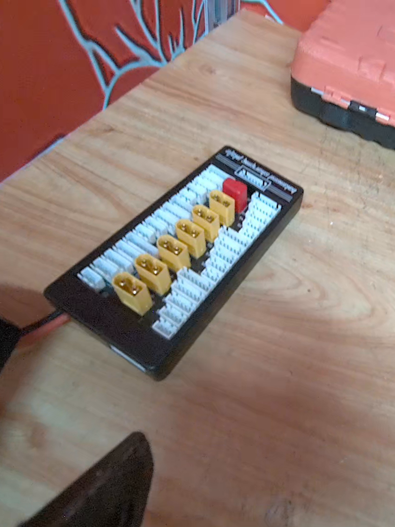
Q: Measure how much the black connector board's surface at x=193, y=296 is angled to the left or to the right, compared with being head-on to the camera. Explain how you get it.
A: Normal (right, down, forward): (-0.06, -0.55, -0.83)
Result: 5° to the left
